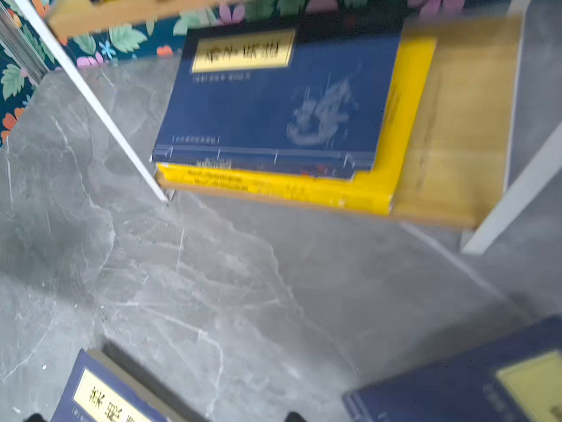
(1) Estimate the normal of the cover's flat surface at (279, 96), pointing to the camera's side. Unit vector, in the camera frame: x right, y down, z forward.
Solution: (-0.10, -0.35, -0.93)
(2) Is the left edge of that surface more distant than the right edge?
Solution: yes
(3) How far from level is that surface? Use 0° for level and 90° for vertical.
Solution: 12 degrees
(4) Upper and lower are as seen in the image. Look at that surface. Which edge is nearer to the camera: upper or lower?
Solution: lower
